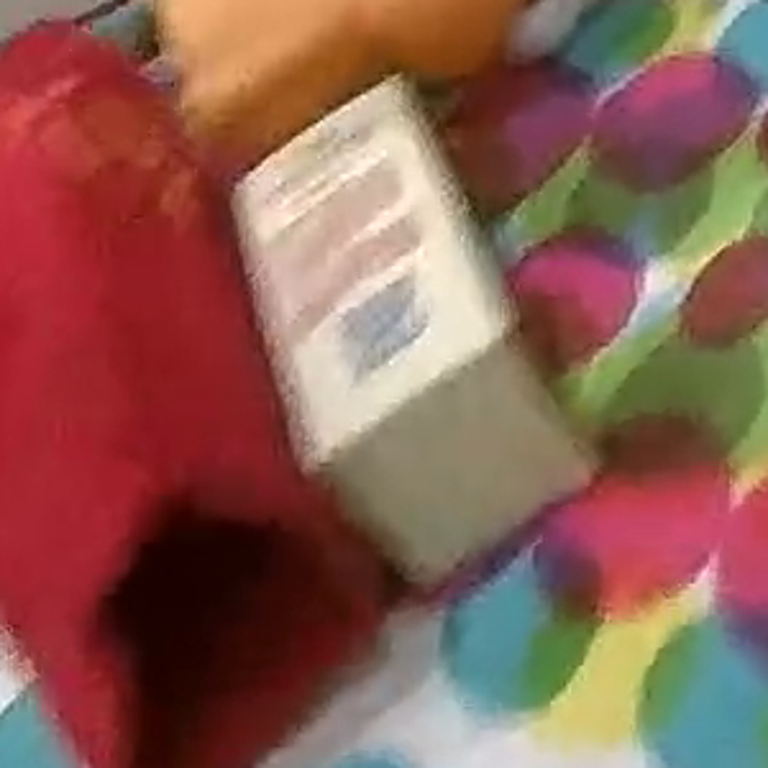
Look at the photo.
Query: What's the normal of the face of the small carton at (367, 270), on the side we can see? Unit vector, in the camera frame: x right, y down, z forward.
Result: x=-0.48, y=-0.59, z=-0.64
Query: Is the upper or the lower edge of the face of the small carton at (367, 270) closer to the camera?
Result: The lower edge.
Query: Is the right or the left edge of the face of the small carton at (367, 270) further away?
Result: The left edge.
